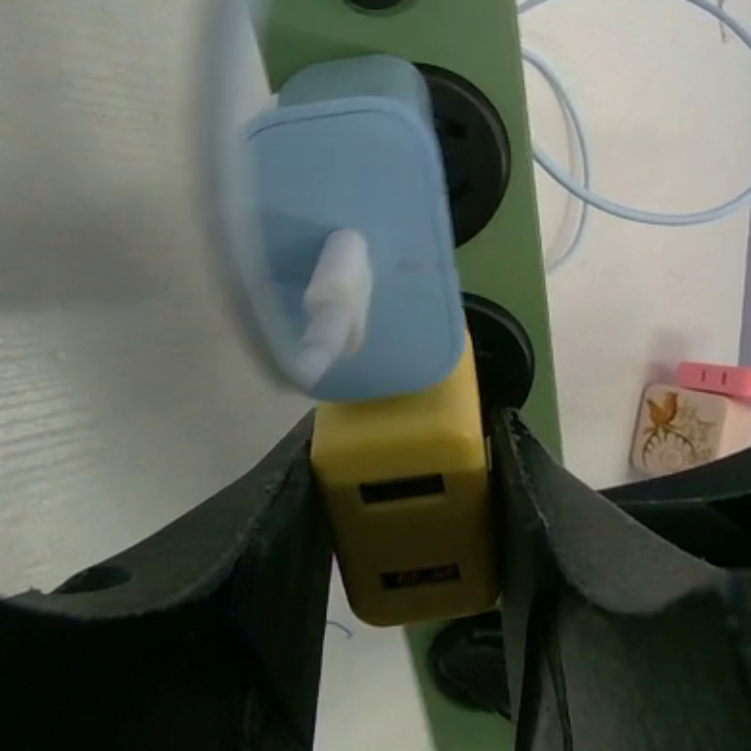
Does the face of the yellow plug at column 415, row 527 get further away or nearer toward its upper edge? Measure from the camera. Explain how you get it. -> Normal (right, down, forward): x=-0.02, y=0.51, z=-0.86
Result: Nearer
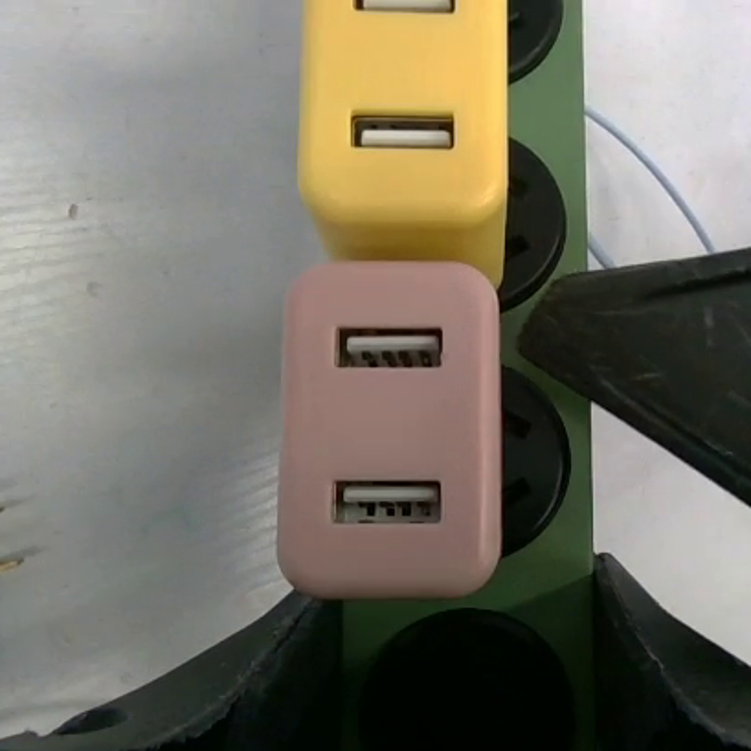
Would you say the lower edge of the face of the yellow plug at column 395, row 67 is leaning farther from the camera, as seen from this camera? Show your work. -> Normal (right, down, forward): x=-0.06, y=-0.19, z=-0.98
Result: No
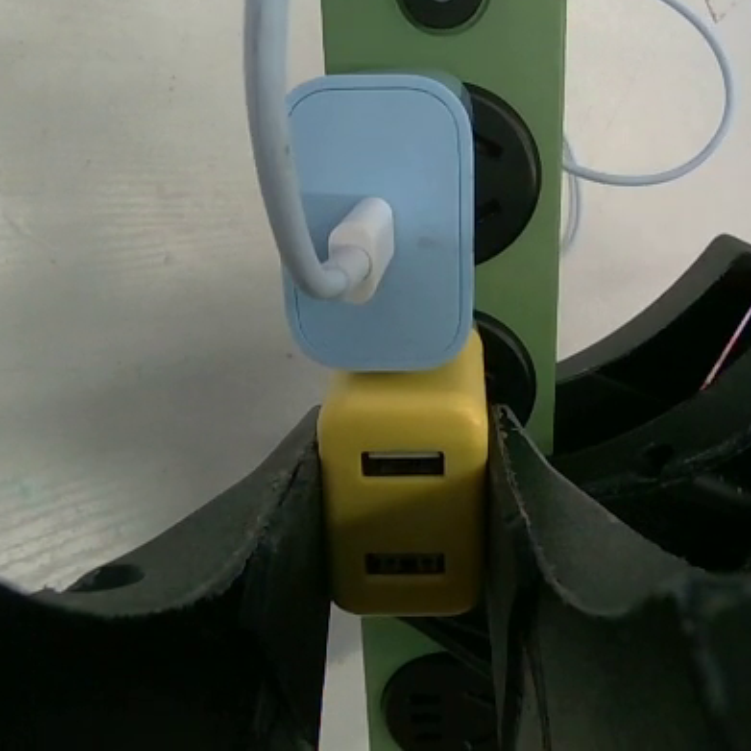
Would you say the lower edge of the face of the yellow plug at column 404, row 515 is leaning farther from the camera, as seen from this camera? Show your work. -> Normal (right, down, forward): x=-0.07, y=0.42, z=-0.91
Result: Yes
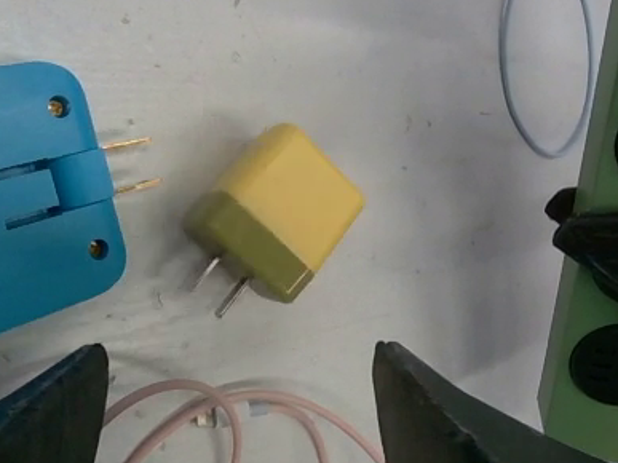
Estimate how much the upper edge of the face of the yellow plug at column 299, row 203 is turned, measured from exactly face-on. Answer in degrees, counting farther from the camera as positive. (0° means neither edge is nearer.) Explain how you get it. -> Normal (right, down, forward): x=0.60, y=-0.03, z=-0.80
Result: 5
